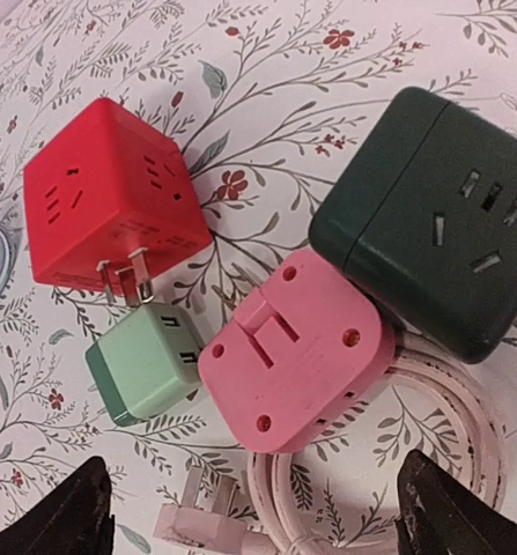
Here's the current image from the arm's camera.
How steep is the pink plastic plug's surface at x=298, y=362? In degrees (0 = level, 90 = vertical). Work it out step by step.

Normal (right, down, forward): (-0.53, -0.24, -0.81)
Up: (-0.40, -0.13, -0.91)
Result: 11°

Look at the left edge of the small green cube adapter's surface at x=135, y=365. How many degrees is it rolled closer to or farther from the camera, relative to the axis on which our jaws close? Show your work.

Normal (right, down, forward): (-0.35, -0.14, -0.92)
Line between the fingertips: (1.00, -0.02, 0.02)
Result: farther from the camera by 22°

